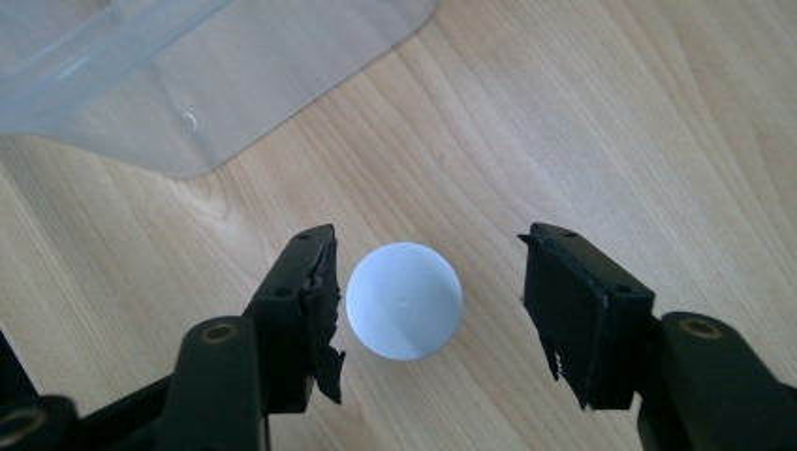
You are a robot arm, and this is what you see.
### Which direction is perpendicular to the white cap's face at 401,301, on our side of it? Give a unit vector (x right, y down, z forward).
(-0.05, -0.12, -0.99)

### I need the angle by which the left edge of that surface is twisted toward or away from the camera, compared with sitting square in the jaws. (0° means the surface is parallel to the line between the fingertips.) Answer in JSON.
{"direction": "away", "degrees": 4}

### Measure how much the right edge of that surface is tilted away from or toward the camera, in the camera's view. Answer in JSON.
{"direction": "toward", "degrees": 3}

